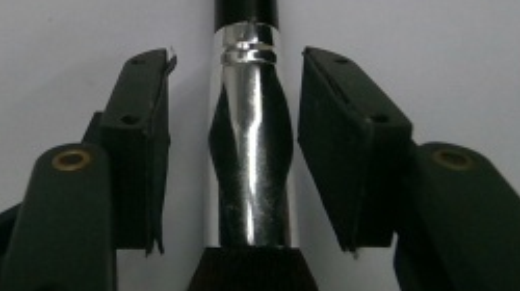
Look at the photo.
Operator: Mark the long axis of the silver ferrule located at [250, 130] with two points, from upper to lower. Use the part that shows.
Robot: [243, 23] and [257, 246]
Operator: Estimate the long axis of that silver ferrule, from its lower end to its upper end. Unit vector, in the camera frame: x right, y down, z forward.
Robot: [-0.05, -0.97, 0.24]
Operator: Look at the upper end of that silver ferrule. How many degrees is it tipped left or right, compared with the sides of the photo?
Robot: Left by 3 deg.
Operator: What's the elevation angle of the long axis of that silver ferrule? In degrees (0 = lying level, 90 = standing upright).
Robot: 3 deg.
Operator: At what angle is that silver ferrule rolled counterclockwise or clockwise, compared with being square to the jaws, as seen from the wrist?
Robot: 0 deg.
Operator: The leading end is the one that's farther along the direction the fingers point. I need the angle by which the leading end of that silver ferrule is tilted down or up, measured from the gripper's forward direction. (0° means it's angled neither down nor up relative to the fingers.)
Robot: Up by 48 deg.
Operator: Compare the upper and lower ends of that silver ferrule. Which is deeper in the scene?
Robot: Upper.
